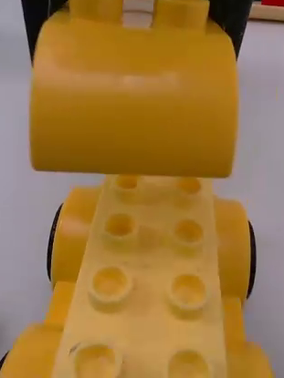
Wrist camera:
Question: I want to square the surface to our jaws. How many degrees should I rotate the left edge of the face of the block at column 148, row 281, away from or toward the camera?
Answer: turn it away from the camera by 4 degrees

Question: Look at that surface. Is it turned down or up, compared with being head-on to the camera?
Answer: up

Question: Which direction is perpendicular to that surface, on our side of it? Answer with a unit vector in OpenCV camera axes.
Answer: x=0.02, y=-0.73, z=-0.68

